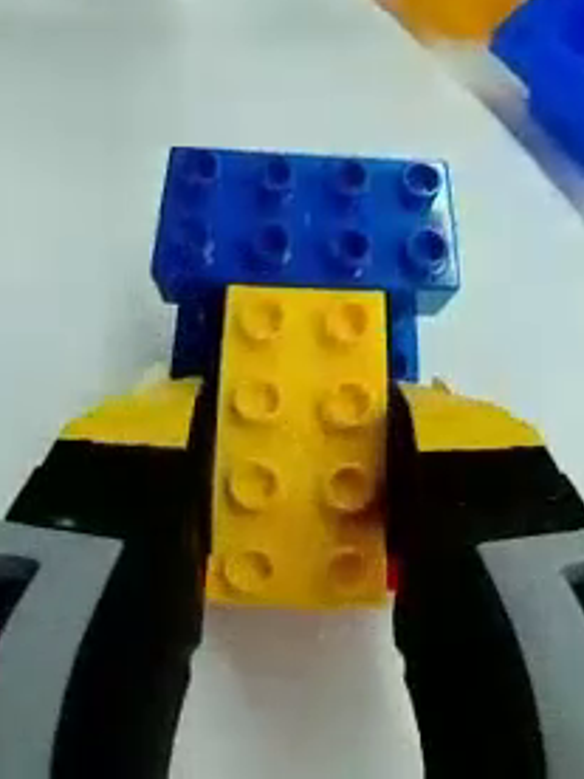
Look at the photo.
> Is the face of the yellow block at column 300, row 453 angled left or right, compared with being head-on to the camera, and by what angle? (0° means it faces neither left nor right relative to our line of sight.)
Right by 5°.
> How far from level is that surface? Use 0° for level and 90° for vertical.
22°.
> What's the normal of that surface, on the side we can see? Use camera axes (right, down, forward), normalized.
(0.07, -0.17, -0.98)
